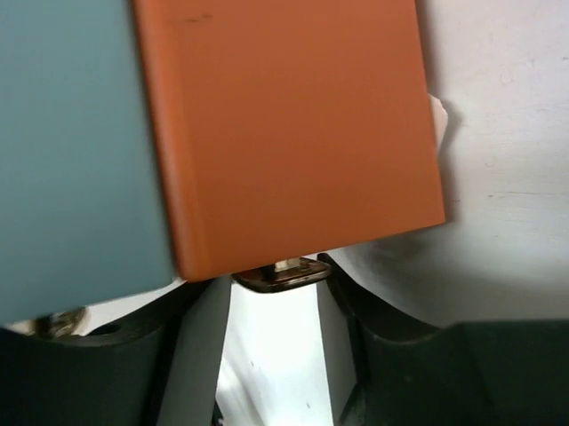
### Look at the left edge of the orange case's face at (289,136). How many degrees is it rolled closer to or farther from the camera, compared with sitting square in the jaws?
closer by 23 degrees

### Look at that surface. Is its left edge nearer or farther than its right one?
nearer

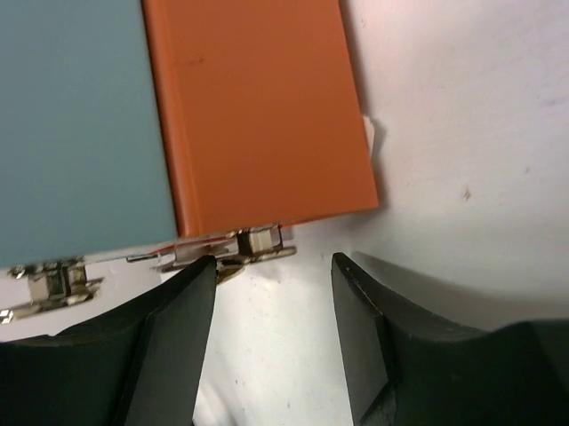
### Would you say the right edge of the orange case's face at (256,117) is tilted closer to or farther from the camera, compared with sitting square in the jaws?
farther

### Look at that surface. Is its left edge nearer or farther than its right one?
nearer

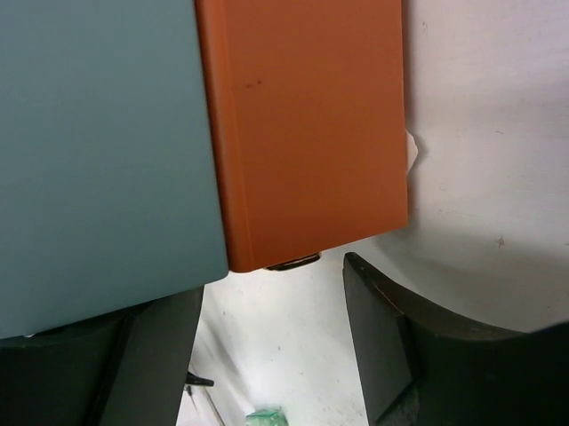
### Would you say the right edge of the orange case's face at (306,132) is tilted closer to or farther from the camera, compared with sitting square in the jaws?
farther

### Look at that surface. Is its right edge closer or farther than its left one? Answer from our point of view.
farther

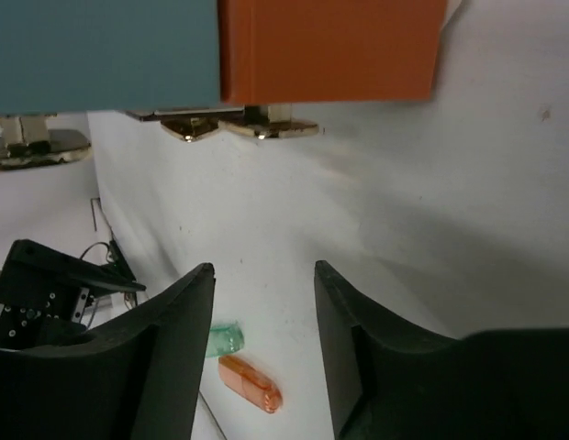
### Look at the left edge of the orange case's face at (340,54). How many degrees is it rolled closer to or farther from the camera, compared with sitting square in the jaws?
closer by 34 degrees

